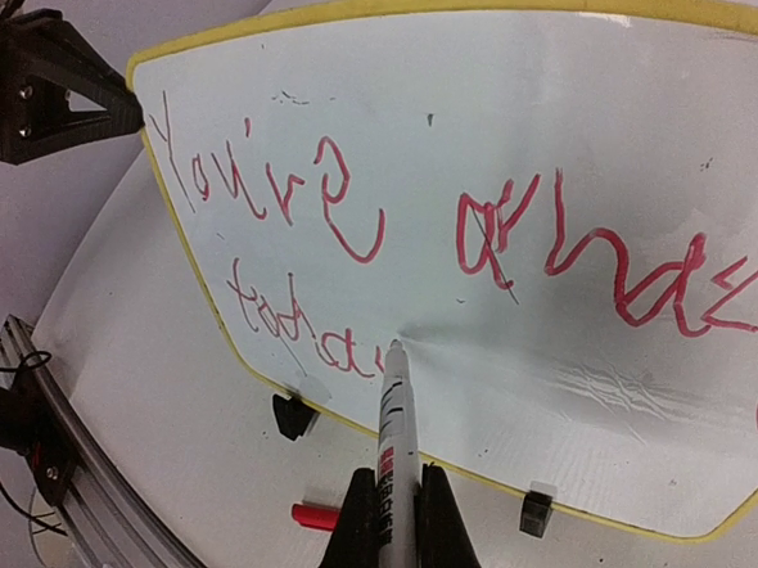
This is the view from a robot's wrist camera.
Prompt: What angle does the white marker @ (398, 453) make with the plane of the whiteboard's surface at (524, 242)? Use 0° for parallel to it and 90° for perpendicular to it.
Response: 52 degrees

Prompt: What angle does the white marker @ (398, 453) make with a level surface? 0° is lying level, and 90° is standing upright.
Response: 43 degrees

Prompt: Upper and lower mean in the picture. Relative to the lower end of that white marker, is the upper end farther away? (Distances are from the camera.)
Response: yes

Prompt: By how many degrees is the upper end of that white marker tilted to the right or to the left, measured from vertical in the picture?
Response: to the right by 1 degree

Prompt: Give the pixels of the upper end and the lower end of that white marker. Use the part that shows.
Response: (399, 339) and (396, 567)

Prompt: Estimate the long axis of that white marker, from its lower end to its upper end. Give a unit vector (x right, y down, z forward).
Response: [0.05, -0.30, 0.95]

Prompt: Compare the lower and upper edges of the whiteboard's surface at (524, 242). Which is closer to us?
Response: the upper edge

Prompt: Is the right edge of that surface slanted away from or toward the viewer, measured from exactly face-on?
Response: toward the viewer

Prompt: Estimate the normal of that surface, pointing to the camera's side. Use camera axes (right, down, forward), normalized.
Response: [-0.53, 0.59, -0.61]

